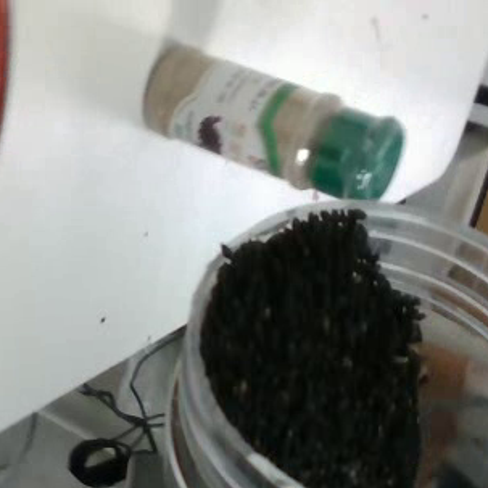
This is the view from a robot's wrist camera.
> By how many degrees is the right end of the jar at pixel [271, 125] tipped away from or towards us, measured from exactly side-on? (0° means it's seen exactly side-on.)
24° towards
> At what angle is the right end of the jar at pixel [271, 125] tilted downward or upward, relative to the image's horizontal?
20° down
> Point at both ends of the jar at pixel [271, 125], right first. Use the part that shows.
[394, 169] and [149, 81]
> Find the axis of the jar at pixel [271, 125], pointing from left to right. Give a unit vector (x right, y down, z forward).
[0.85, 0.36, -0.39]
